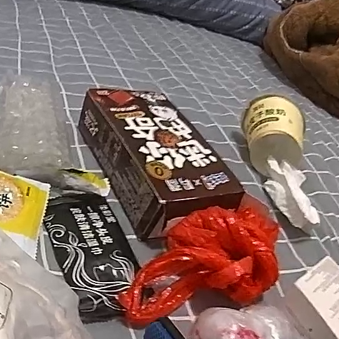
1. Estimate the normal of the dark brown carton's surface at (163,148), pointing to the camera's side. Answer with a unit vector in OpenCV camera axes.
[0.36, -0.74, -0.57]
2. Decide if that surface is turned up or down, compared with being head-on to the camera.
up
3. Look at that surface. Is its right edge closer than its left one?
no
